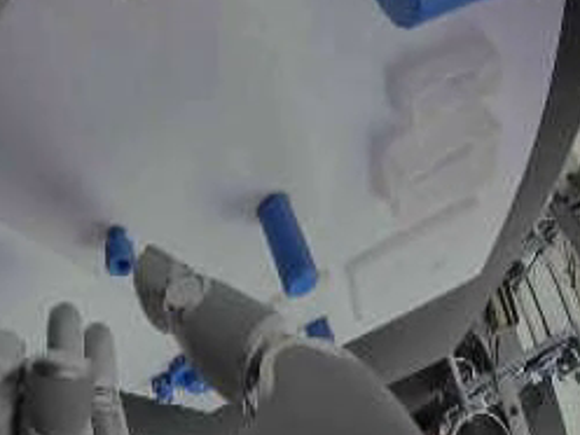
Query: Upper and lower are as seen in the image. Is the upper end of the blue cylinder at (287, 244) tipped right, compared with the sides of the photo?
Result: No
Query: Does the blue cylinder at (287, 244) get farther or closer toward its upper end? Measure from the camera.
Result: Farther
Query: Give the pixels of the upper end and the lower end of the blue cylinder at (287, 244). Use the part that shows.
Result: (268, 196) and (305, 292)
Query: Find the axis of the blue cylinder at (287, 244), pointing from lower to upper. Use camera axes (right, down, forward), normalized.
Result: x=-0.37, y=-0.72, z=0.59
